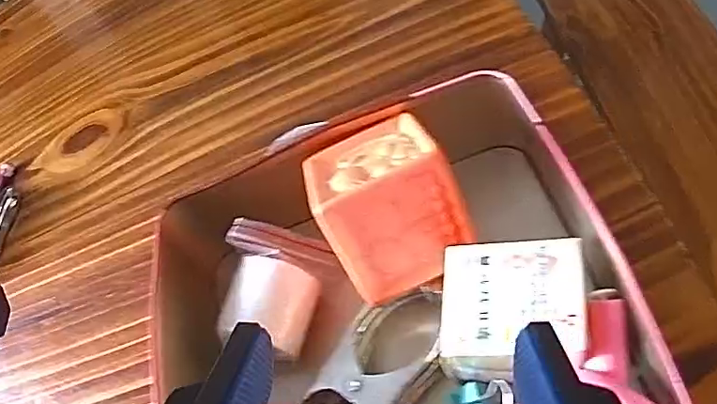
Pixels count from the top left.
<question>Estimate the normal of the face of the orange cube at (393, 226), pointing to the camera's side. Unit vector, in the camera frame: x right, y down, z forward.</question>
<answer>[0.13, 0.42, -0.90]</answer>
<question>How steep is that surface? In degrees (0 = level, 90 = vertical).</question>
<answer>64°</answer>
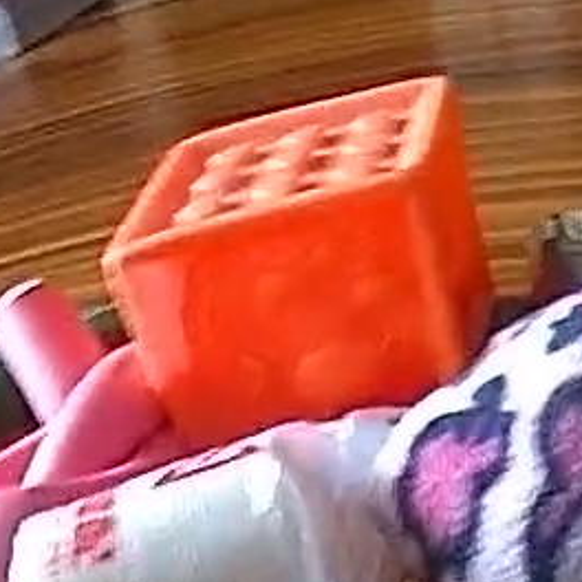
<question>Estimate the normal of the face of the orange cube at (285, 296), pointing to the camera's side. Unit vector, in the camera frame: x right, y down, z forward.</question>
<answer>[-0.14, 0.41, -0.90]</answer>
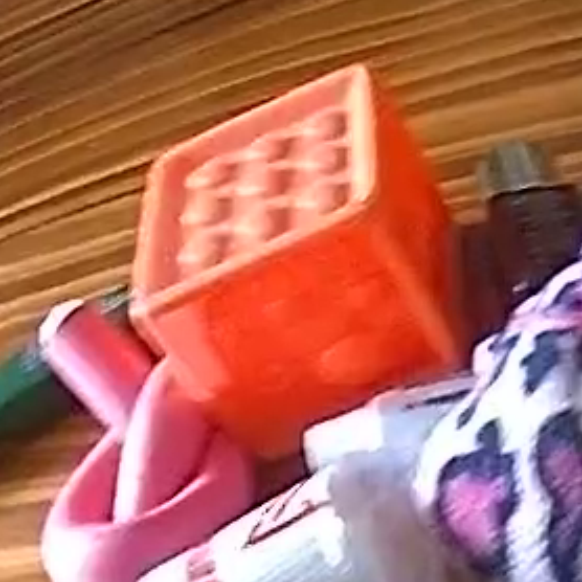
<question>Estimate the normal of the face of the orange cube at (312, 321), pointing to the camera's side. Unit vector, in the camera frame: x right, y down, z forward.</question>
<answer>[0.00, 0.59, -0.80]</answer>
